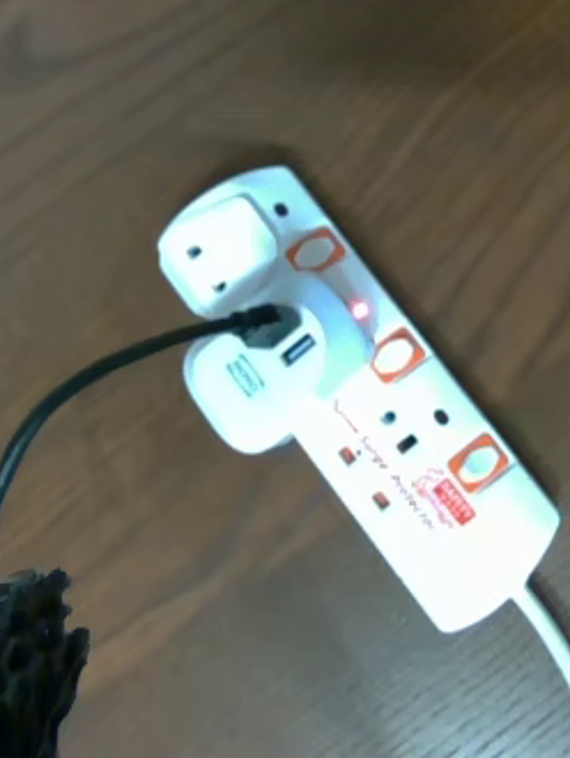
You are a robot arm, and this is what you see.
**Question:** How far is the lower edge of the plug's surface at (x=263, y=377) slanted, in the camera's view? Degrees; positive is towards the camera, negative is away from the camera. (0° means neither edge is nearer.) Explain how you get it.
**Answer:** Normal (right, down, forward): (-0.30, 0.08, -0.95)
Result: -5

